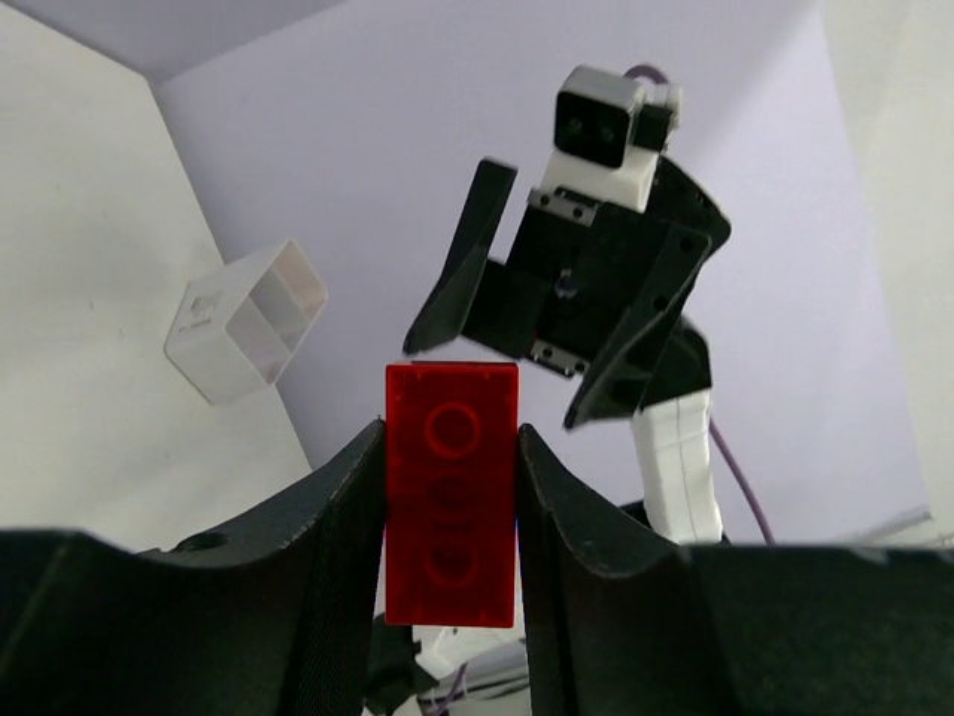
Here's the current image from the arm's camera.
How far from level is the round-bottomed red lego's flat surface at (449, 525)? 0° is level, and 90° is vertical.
82°

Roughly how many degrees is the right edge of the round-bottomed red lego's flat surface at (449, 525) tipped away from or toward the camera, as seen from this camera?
0°

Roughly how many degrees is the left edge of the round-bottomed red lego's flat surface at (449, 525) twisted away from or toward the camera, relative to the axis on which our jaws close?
3° toward

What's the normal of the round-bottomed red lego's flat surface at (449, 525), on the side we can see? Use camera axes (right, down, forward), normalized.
[0.05, 0.00, -1.00]

